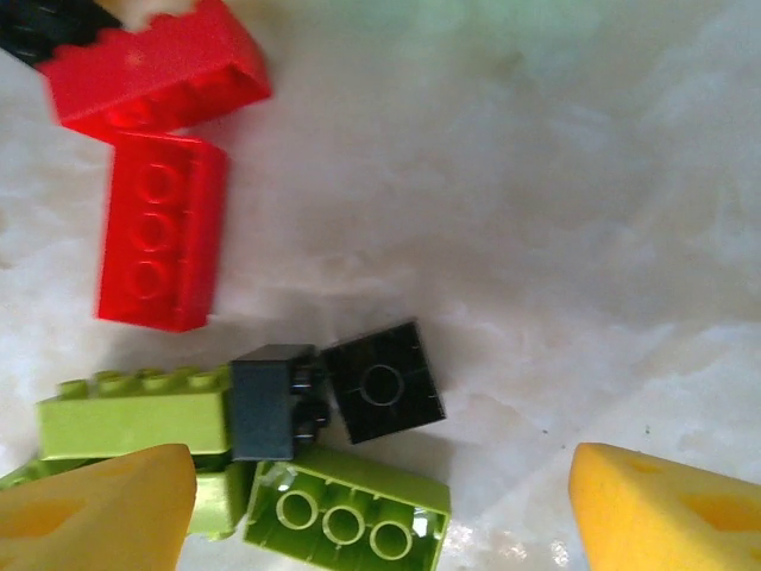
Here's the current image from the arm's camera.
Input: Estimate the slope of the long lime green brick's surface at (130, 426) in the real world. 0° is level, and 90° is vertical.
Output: 0°.
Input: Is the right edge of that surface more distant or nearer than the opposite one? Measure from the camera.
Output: Nearer.
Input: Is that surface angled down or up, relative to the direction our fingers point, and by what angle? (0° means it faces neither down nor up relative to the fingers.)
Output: 23° up.
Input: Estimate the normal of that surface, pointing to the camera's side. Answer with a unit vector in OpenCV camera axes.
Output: [-0.12, 0.03, -0.99]
